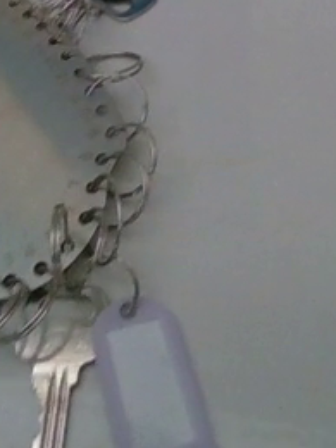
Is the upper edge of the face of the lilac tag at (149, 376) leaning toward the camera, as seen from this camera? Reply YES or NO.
NO
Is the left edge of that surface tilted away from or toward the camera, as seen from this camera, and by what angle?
Away from the camera by 8 degrees.
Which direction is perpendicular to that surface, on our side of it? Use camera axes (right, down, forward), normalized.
(-0.11, -0.48, -0.87)
